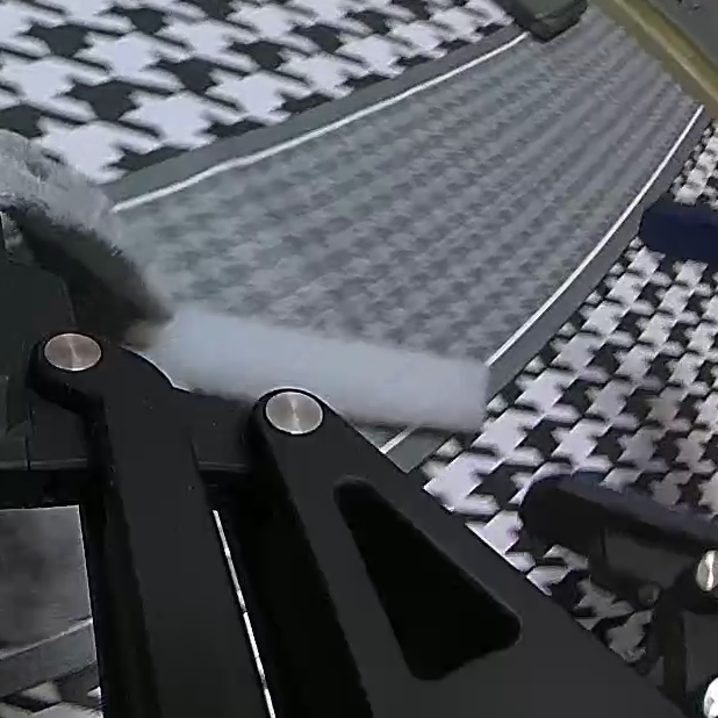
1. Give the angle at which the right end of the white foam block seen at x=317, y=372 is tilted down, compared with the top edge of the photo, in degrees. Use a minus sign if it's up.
12
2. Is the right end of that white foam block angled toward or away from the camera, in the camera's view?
Away from the camera.
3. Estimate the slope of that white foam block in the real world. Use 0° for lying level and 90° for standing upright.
0°.
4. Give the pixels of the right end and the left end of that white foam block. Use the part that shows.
x=489, y=401 and x=145, y=331
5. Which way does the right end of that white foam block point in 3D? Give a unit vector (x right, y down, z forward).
[0.89, 0.22, 0.40]
